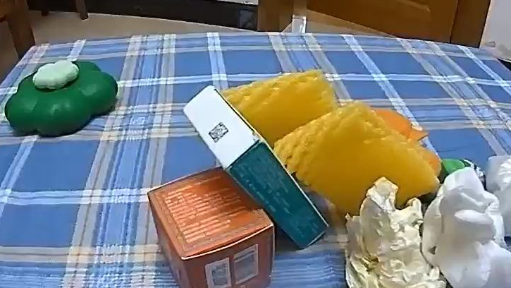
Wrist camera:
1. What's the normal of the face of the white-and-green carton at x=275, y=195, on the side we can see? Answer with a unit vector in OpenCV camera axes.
(0.44, 0.57, -0.70)
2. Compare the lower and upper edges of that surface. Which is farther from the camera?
Lower
